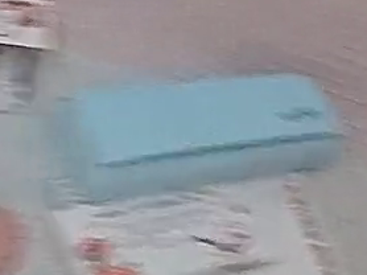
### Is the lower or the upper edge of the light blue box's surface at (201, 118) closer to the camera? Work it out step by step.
Normal (right, down, forward): x=0.32, y=-0.63, z=-0.70
Result: The lower edge.

